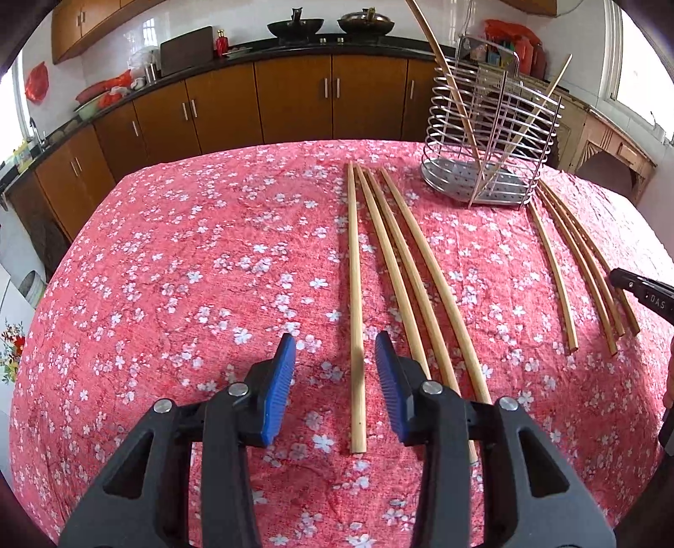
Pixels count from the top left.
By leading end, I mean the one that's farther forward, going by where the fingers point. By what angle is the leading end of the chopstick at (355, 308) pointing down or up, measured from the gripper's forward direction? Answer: Up by 35°.
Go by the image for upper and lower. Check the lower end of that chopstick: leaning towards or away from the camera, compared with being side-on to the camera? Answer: Towards the camera.
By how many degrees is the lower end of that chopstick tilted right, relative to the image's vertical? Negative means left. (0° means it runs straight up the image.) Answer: 2
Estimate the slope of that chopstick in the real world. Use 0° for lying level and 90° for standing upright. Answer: 0°.
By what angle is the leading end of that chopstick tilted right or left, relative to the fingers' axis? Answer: Right by 2°.
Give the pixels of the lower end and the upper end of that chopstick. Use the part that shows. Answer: (357, 453) and (349, 162)
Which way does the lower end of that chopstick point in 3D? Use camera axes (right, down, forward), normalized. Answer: [-0.02, 0.77, -0.63]
